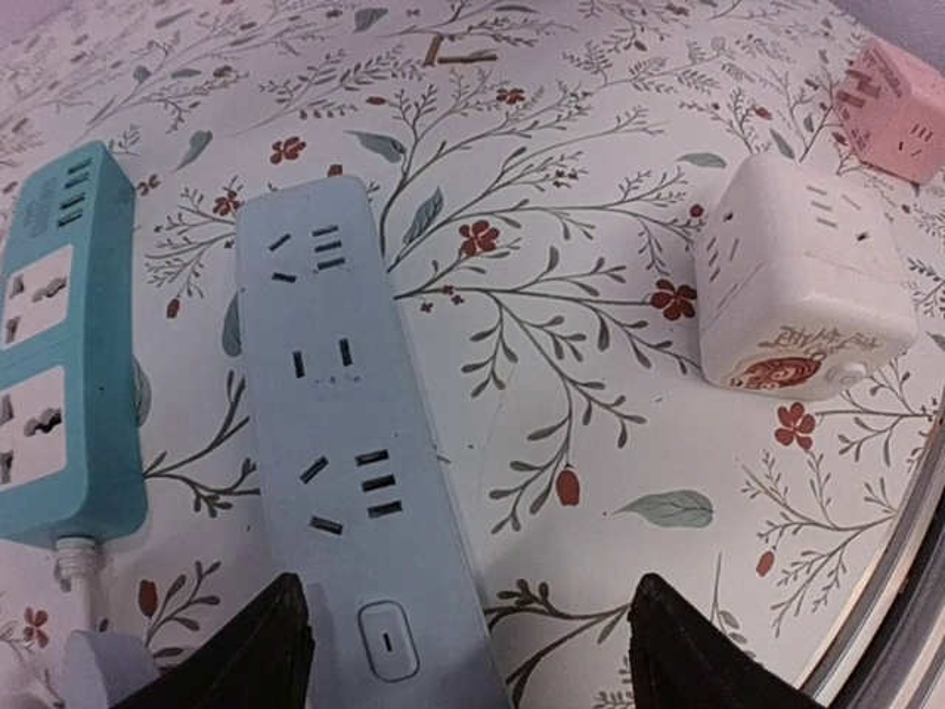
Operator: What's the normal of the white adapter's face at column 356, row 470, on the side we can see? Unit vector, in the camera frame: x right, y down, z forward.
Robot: x=0.04, y=-0.42, z=-0.91
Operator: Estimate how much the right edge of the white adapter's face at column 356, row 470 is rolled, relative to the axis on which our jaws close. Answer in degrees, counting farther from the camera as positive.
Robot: 2
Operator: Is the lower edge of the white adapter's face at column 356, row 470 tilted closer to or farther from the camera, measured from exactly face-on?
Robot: Closer
